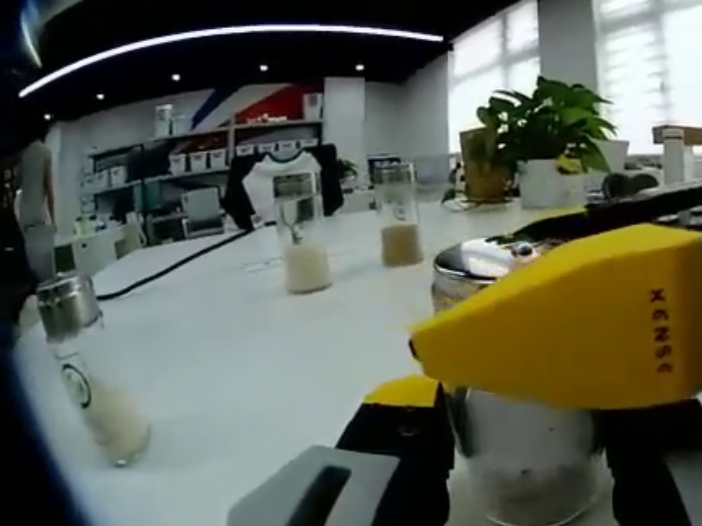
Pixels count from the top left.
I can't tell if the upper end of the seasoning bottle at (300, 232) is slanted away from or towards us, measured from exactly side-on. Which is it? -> towards us
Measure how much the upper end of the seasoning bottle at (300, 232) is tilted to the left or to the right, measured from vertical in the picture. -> to the left by 5 degrees
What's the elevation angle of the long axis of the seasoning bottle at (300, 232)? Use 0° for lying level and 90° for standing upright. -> 87 degrees
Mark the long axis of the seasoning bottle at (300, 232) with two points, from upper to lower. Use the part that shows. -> (297, 172) and (308, 292)
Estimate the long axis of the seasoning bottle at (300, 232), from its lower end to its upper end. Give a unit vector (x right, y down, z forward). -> (-0.10, -0.97, -0.23)
